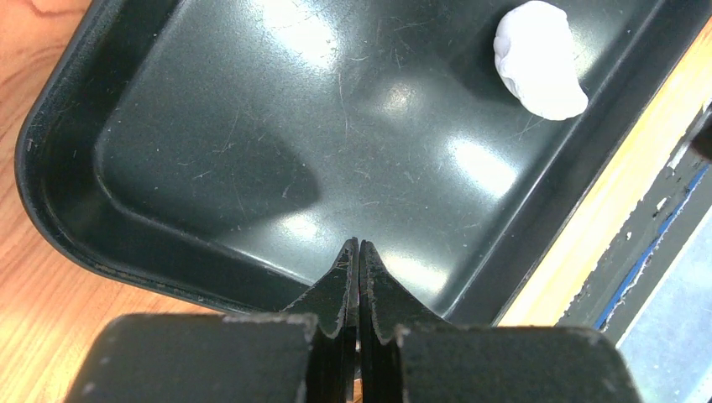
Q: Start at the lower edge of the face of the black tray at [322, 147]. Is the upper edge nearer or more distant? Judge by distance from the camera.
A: nearer
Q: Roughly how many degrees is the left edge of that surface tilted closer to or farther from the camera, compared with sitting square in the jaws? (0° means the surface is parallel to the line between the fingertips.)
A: 25 degrees closer
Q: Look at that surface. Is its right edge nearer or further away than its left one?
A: further away
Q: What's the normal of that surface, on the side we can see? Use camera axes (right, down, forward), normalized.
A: x=0.42, y=0.33, z=-0.85
